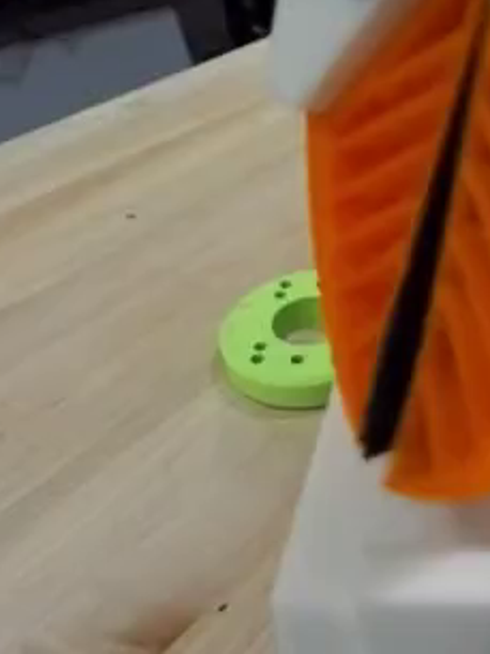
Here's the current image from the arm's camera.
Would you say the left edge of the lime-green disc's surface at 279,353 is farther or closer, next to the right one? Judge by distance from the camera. Farther.
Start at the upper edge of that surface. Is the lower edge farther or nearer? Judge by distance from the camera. Nearer.
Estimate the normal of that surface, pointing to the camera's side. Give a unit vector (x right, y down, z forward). x=-0.21, y=-0.74, z=-0.64
